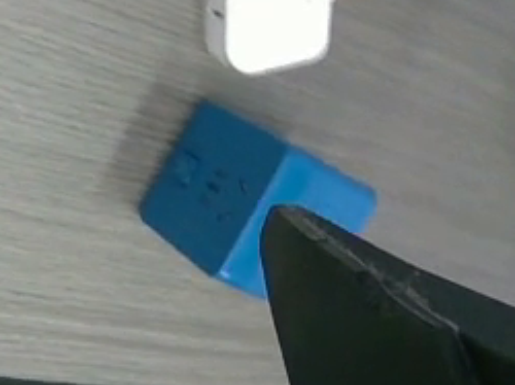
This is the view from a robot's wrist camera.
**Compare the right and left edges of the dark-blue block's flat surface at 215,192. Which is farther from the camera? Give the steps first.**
Normal (right, down, forward): (-0.60, -0.31, -0.74)
Result: left

